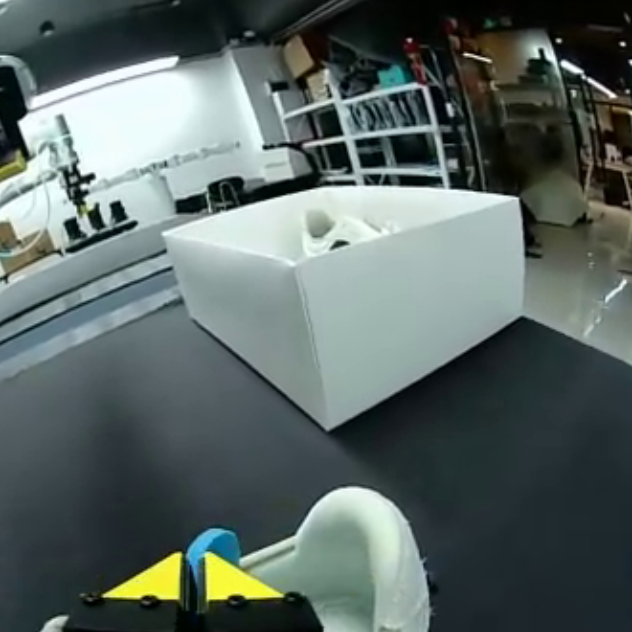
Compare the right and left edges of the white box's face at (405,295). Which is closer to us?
The left edge

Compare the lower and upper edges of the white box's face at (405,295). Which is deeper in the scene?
The lower edge

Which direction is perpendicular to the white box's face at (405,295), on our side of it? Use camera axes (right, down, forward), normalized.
[0.55, 0.30, -0.78]

